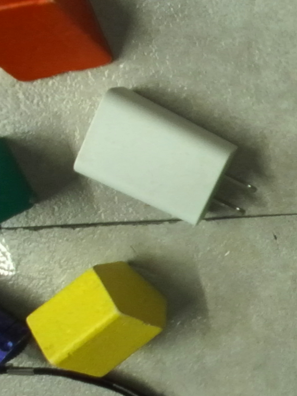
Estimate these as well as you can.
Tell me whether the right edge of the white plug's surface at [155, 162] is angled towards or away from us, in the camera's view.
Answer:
towards
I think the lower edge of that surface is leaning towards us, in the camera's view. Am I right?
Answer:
no
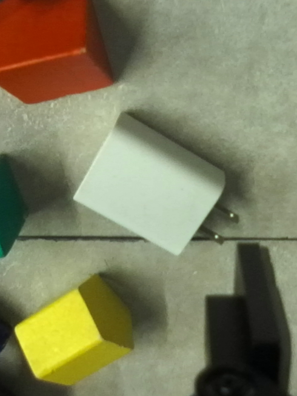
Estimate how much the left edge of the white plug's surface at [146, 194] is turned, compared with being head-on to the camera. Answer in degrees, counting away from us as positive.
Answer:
6
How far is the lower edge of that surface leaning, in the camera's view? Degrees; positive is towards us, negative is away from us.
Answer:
-23
